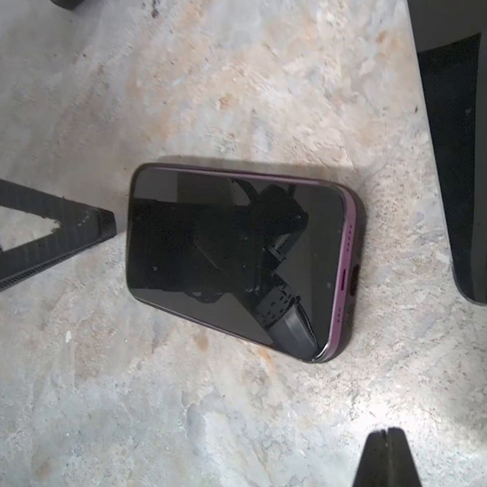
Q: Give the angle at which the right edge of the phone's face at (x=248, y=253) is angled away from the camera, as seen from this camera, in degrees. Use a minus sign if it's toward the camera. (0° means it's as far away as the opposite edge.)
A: -45
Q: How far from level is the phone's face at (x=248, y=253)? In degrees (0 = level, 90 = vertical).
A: 1 degree
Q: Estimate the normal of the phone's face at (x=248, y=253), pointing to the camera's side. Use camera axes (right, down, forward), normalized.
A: [-0.71, -0.01, -0.70]
